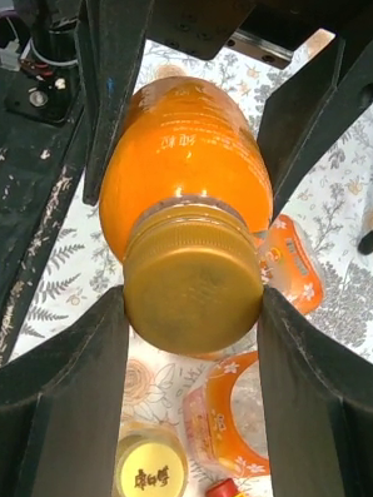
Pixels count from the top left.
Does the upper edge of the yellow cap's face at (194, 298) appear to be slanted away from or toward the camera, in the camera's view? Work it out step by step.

Normal (right, down, forward): (0.03, 0.45, -0.89)
Result: Toward

